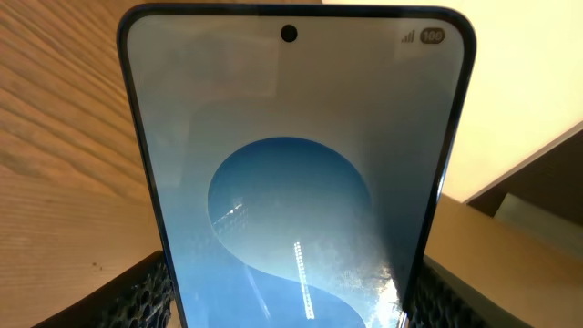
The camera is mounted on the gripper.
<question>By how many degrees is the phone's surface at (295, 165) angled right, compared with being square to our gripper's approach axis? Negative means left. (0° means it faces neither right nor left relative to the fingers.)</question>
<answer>-2</answer>
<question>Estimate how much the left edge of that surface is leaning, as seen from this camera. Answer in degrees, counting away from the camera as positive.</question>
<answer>2</answer>
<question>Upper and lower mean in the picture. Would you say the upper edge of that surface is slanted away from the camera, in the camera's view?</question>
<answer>Nope.</answer>
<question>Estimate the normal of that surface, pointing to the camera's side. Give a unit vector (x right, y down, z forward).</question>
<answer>(-0.05, 0.39, -0.92)</answer>
